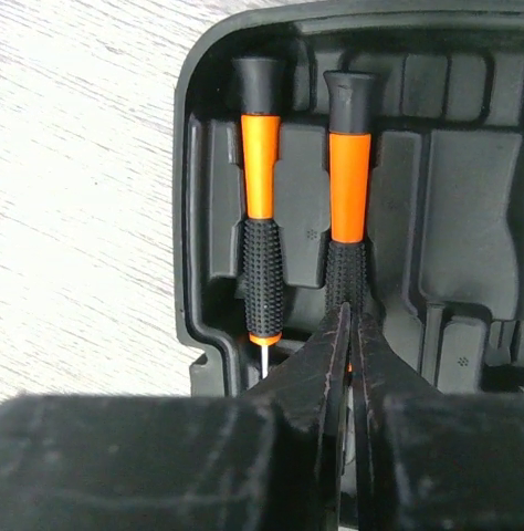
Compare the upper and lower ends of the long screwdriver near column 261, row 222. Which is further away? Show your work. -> Ends: upper column 257, row 57; lower column 266, row 377
Axis, lower to upper (right, down, forward): (-0.03, -0.94, -0.34)
Result: Lower.
